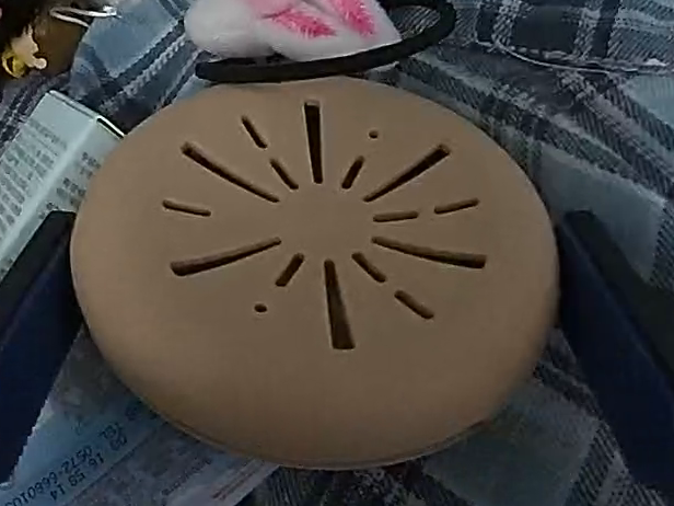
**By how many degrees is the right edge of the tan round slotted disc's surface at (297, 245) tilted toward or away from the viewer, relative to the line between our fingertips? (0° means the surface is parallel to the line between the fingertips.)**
Away by 3°.

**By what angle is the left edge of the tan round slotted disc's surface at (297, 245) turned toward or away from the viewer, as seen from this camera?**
Toward by 3°.

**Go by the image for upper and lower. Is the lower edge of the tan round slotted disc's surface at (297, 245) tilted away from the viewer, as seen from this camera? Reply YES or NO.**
NO

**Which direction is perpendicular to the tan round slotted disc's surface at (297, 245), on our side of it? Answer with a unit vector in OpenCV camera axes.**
(0.08, -0.62, -0.78)

